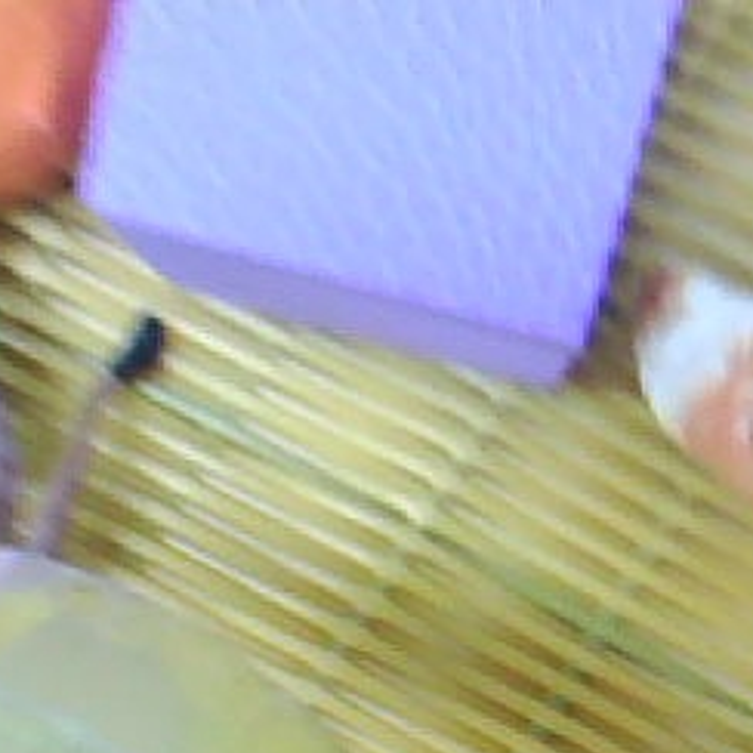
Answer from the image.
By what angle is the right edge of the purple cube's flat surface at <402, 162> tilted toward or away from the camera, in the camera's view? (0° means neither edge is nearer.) Away from the camera by 1°.
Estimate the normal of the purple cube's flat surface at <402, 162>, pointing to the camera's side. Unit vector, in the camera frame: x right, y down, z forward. x=-0.01, y=-0.03, z=-1.00
